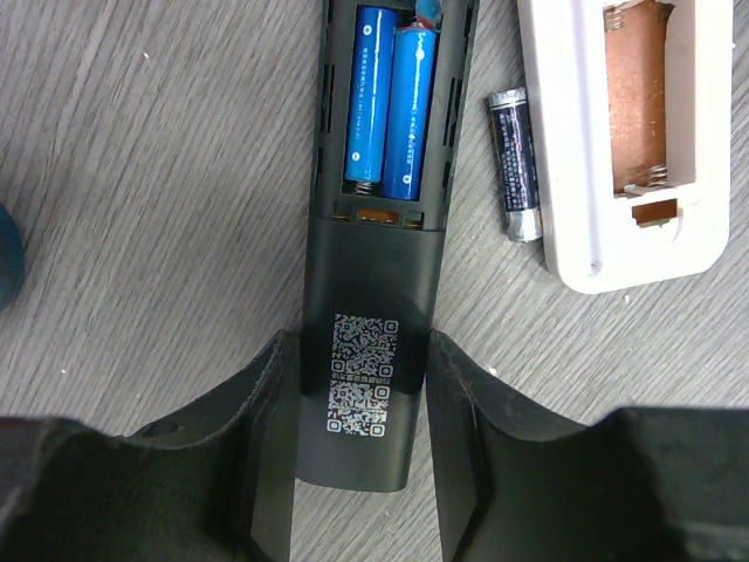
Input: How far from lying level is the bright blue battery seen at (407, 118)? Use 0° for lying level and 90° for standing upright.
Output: 3 degrees
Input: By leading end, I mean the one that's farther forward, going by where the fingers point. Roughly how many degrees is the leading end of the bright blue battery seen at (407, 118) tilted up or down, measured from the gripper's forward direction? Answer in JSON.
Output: {"direction": "up", "degrees": 54}
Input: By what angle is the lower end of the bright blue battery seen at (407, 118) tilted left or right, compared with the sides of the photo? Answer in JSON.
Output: {"direction": "left", "degrees": 7}
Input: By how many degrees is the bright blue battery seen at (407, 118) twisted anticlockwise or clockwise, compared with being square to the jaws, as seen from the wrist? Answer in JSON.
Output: {"direction": "clockwise", "degrees": 8}
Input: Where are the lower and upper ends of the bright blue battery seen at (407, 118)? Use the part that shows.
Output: (397, 199) and (418, 27)
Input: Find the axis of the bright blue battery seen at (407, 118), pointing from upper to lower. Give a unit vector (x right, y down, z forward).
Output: (-0.11, 0.96, 0.24)
